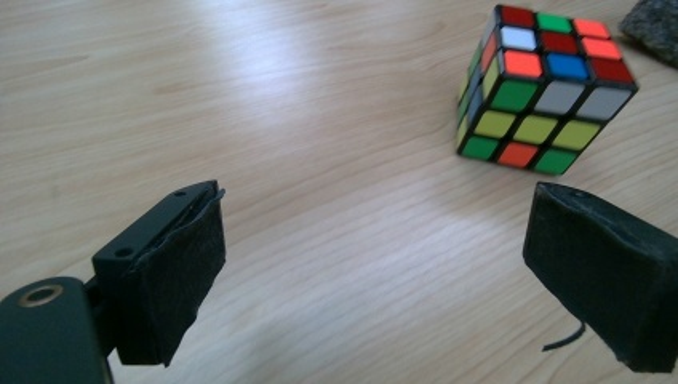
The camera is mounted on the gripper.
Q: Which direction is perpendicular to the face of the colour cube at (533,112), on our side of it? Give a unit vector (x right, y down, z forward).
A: [-0.15, 0.77, -0.62]
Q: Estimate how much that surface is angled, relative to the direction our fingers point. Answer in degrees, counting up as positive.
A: -33
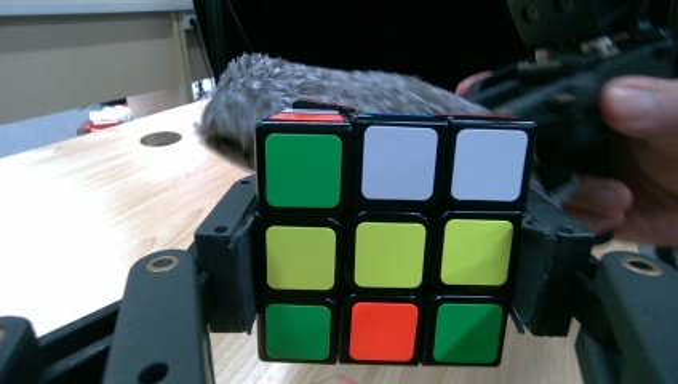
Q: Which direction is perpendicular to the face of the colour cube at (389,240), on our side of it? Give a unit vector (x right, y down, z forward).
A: [-0.05, 0.20, -0.98]
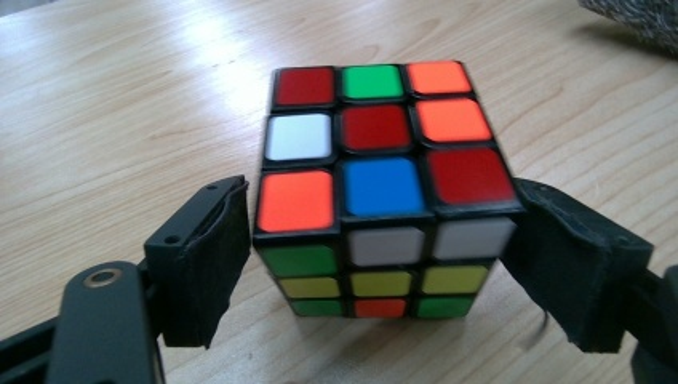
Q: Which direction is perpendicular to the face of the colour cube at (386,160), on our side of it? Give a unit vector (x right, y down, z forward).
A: [-0.09, -0.56, -0.82]
